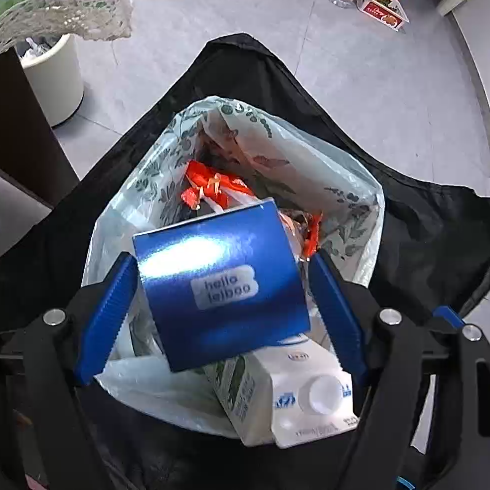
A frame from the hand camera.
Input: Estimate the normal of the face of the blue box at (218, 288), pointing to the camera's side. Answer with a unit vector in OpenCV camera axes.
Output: (0.20, -0.06, -0.98)
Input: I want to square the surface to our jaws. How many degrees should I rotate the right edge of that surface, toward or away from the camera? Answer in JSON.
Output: {"turn": "toward", "degrees": 6}
